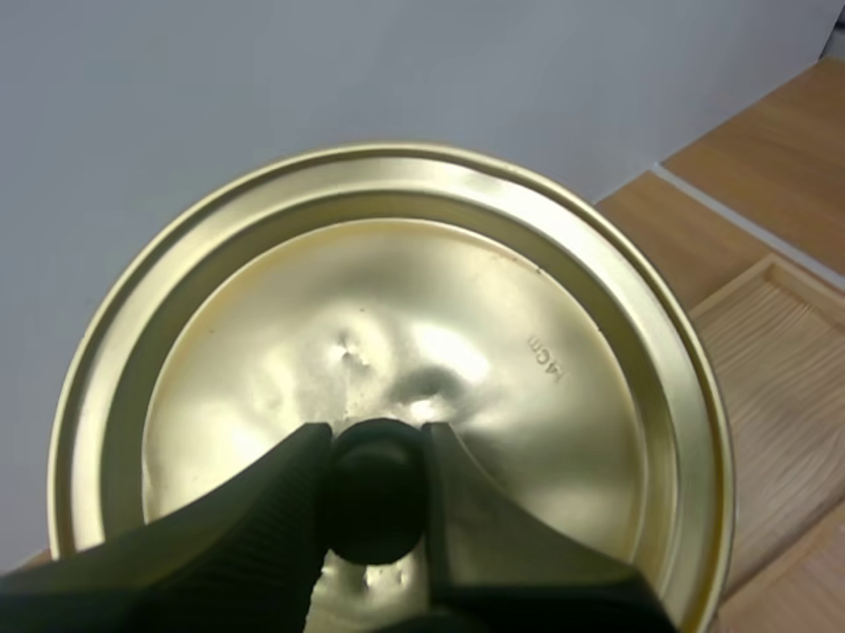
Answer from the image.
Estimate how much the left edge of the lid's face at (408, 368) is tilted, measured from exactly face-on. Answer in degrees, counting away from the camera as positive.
6
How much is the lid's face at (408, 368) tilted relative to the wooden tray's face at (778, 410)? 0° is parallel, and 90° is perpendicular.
30°
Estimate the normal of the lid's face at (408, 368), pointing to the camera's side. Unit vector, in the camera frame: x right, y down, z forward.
[-0.07, -0.08, -0.99]
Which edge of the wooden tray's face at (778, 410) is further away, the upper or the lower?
the upper edge
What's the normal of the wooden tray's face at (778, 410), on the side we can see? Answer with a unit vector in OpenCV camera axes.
[-0.17, -0.55, -0.81]
